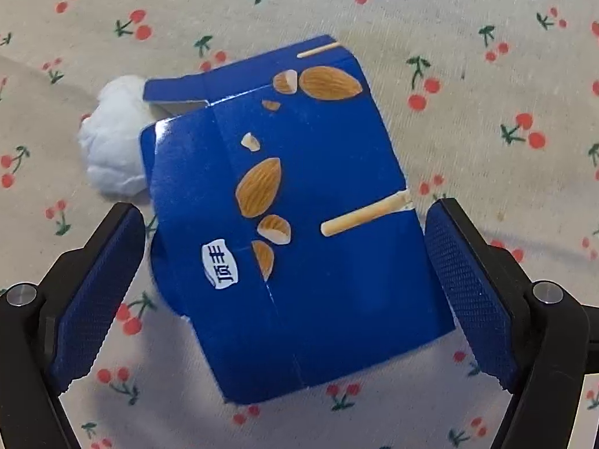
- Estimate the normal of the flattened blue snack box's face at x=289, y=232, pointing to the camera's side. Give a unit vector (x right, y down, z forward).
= x=0.01, y=0.01, z=-1.00
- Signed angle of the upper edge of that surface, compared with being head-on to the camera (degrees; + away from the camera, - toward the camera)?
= -2
